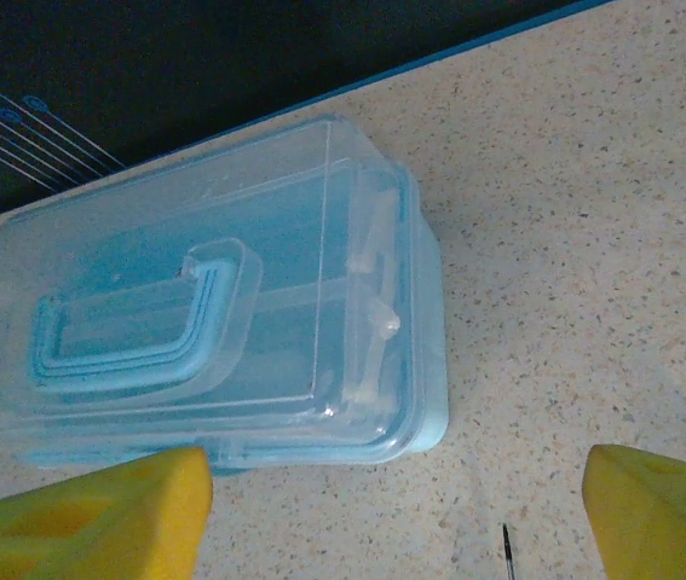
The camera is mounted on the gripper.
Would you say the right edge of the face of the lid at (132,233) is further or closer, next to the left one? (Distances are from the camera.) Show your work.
Normal (right, down, forward): [-0.38, -0.35, -0.86]
Result: closer
